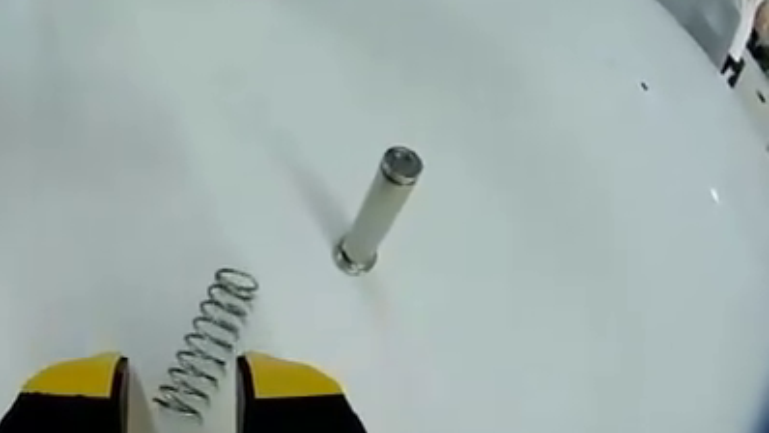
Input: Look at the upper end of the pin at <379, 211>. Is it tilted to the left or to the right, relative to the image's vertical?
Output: right
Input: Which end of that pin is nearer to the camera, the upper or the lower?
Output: upper
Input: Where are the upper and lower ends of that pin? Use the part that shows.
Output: <409, 149> and <345, 272>
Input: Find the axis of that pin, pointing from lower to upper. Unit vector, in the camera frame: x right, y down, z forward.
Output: x=0.30, y=-0.52, z=-0.80
